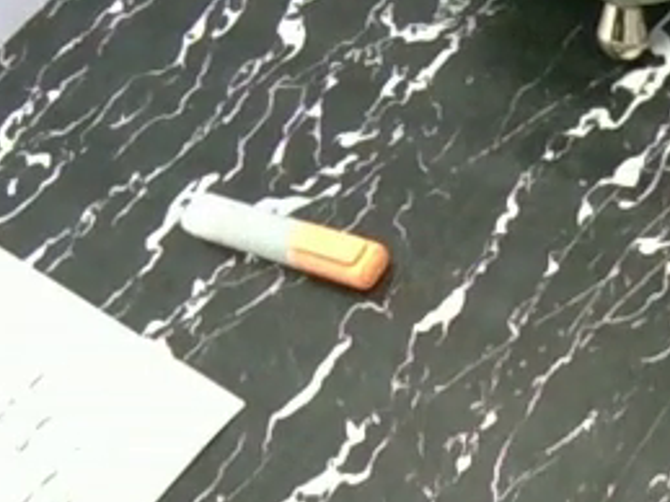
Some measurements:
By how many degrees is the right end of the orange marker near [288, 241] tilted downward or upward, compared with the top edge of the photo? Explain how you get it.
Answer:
Ends: right [386, 271]; left [181, 209]
Result: 17 degrees downward
